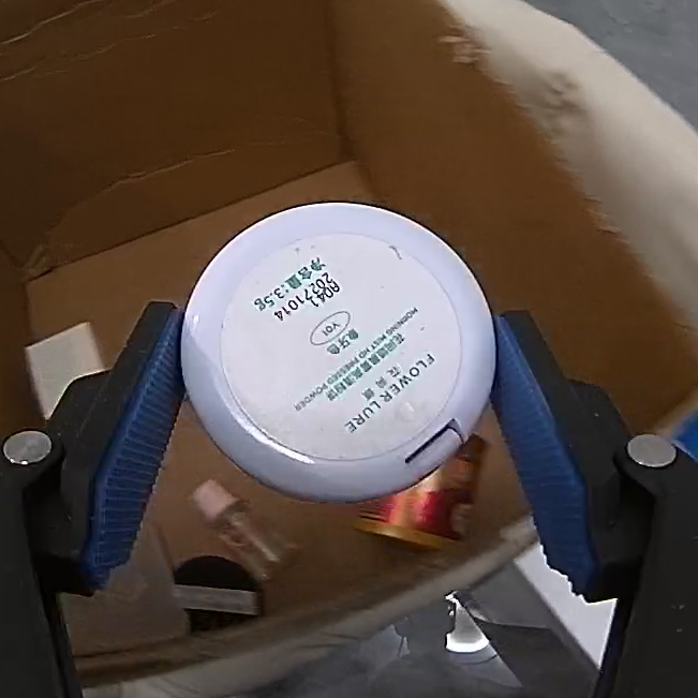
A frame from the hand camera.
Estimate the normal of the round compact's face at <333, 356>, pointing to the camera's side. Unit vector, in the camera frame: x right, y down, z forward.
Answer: [0.04, -0.25, -0.97]
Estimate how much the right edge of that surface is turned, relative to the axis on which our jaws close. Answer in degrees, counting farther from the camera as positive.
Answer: 0
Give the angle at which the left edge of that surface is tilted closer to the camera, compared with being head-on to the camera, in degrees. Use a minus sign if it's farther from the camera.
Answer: 1
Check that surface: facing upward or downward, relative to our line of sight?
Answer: up
